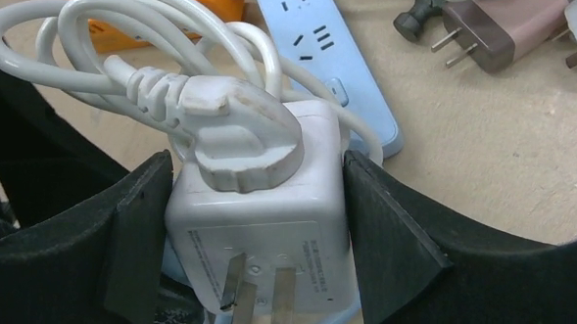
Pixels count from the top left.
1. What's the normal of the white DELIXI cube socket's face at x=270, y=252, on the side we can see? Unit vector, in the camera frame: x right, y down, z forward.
x=-0.01, y=0.61, z=-0.79
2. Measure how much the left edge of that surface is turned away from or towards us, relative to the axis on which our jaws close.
Away by 4°
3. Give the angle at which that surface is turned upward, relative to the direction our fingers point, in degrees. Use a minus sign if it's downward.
18
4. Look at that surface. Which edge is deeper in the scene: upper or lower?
Lower
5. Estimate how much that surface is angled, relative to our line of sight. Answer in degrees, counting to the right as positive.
-4
